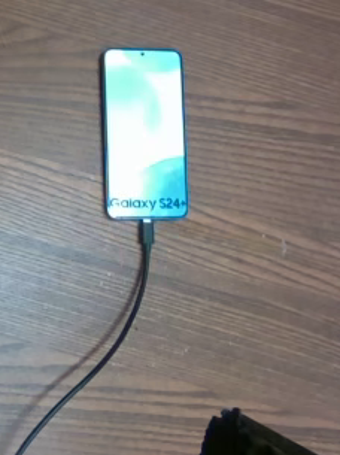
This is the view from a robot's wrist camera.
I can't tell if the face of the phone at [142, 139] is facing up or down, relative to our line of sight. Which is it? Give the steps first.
Normal (right, down, forward): (0.45, -0.12, -0.88)
Result: up
